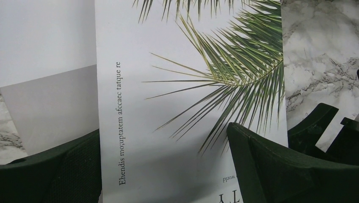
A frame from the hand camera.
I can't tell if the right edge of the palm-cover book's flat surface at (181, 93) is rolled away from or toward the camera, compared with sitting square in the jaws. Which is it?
away
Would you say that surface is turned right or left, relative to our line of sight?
right
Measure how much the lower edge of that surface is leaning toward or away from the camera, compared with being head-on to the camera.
6° toward
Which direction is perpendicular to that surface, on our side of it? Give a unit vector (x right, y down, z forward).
[0.31, -0.06, -0.95]
